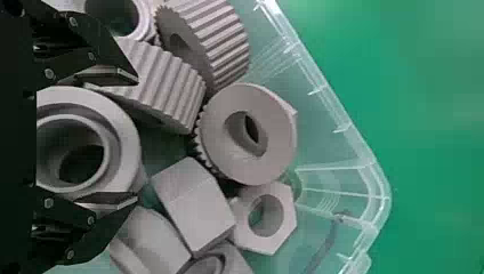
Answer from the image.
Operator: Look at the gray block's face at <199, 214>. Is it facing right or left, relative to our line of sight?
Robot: Right.
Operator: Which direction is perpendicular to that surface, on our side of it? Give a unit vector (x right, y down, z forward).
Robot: [0.36, -0.12, -0.92]
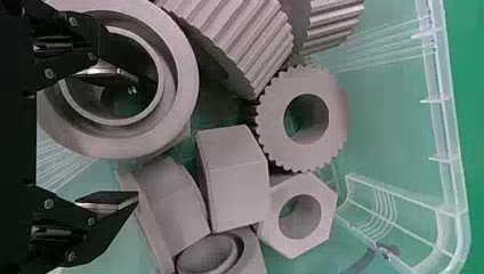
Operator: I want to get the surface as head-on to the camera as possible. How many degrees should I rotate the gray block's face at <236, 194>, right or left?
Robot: Turn it left by 13 deg.
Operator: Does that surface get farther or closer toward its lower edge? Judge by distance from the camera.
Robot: Farther.
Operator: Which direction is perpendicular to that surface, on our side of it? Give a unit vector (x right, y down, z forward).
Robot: [0.23, 0.11, -0.97]
